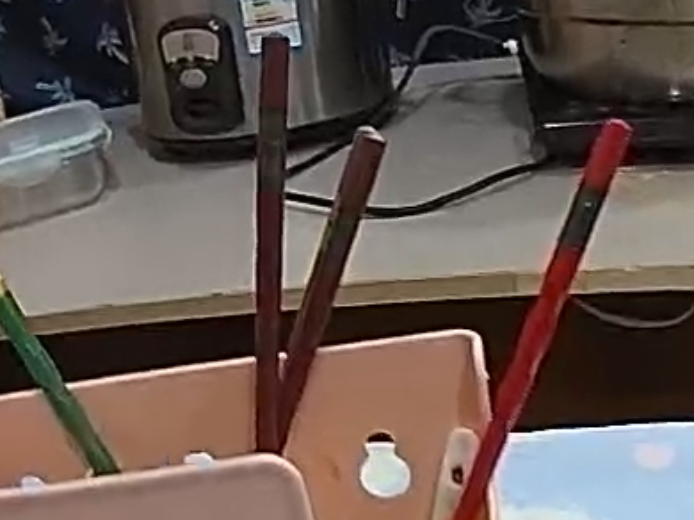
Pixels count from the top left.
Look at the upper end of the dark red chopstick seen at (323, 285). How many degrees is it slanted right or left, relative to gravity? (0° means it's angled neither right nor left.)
right by 27 deg
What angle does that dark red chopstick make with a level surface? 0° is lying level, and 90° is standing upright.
62 deg
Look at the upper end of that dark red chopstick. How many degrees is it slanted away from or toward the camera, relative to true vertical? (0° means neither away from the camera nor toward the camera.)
away by 9 deg
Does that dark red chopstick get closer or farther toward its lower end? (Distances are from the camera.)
farther
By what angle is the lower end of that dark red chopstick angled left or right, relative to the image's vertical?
left by 18 deg
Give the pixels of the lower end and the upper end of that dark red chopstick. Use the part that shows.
(274, 443) and (374, 128)
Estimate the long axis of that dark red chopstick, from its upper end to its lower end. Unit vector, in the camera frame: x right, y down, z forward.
[-0.30, 0.94, 0.16]
